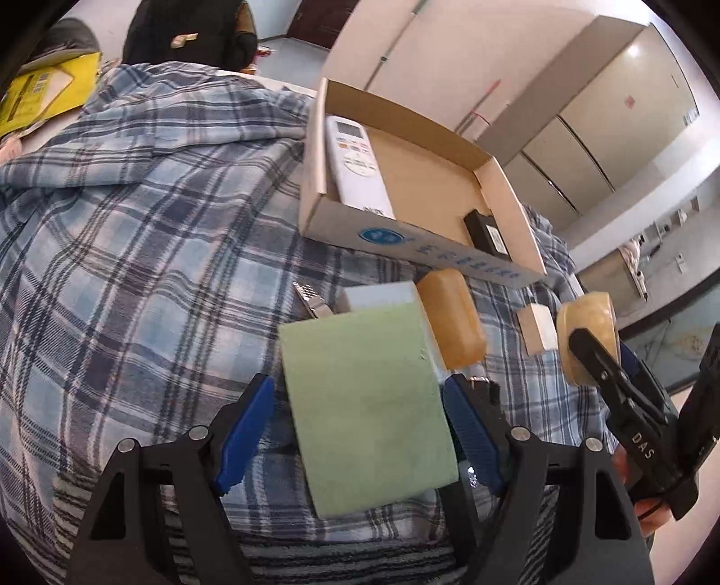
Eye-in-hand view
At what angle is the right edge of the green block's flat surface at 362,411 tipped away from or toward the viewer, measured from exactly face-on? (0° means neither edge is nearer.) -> away from the viewer by 7 deg
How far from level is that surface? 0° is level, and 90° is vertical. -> 19 deg
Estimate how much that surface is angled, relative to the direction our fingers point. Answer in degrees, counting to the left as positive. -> -8
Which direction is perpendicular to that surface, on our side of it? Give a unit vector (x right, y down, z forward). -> (0.12, -0.43, -0.89)
